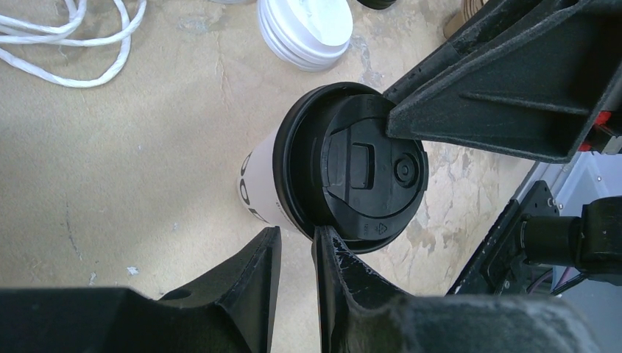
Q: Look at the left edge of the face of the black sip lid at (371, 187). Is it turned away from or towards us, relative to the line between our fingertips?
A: Towards.
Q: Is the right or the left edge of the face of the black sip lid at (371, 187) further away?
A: Right.
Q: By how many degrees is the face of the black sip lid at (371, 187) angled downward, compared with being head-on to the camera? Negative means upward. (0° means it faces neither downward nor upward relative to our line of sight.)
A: -2
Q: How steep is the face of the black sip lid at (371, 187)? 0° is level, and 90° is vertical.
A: 2°.
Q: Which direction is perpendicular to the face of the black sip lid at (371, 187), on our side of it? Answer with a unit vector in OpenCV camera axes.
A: x=0.49, y=-0.06, z=-0.87
